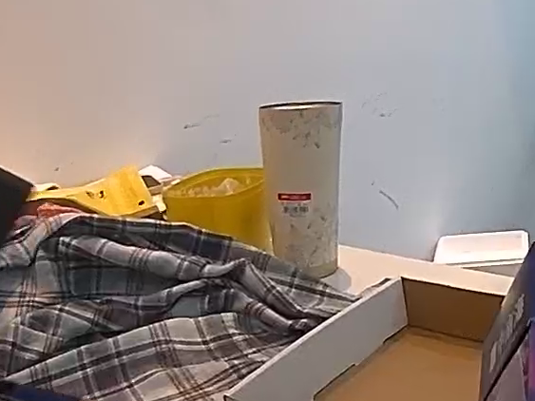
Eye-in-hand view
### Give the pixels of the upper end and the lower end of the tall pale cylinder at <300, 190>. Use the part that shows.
<299, 101> and <305, 280>

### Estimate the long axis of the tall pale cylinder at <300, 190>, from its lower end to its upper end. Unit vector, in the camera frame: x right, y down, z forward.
x=-0.06, y=-0.97, z=-0.25

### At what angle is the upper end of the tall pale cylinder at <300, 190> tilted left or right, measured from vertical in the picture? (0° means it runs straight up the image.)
left by 2°

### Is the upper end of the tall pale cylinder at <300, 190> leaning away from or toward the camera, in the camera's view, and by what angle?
toward by 14°

